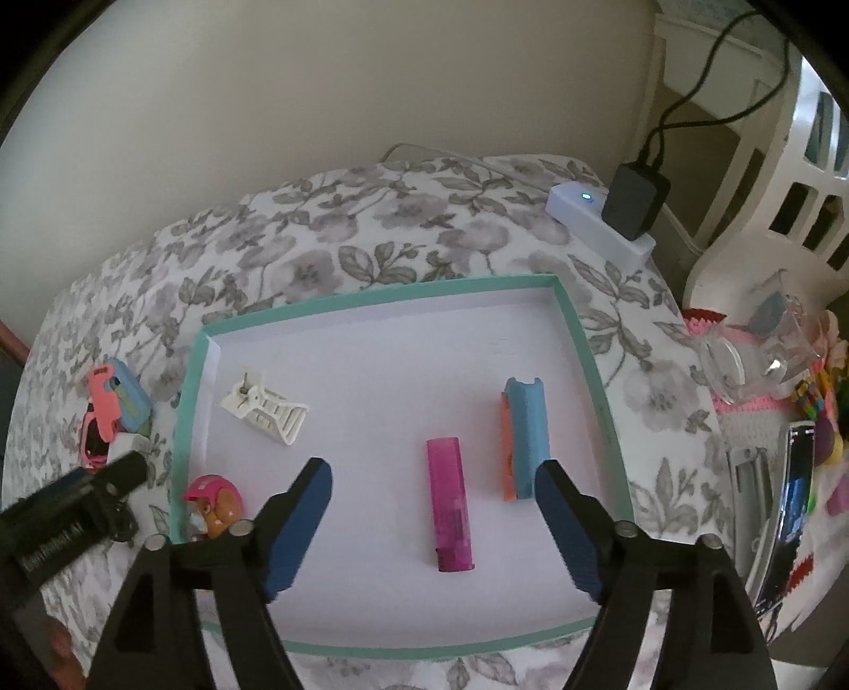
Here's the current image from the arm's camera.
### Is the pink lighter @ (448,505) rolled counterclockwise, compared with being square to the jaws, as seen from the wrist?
yes

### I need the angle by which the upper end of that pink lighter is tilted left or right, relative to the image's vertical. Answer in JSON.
{"direction": "left", "degrees": 7}

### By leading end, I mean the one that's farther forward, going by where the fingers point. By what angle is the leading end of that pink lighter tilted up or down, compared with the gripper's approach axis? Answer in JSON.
{"direction": "up", "degrees": 48}

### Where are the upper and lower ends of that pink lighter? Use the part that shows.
(439,438) and (456,572)

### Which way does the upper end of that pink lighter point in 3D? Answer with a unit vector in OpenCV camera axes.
(-0.10, -0.84, 0.53)

